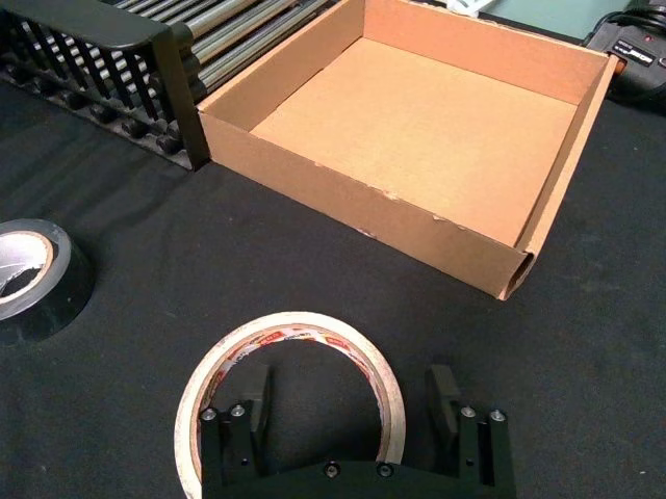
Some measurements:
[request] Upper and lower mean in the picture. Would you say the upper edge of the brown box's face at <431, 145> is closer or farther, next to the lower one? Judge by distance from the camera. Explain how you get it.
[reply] Normal (right, down, forward): [0.00, -0.60, -0.80]
Result: Farther.
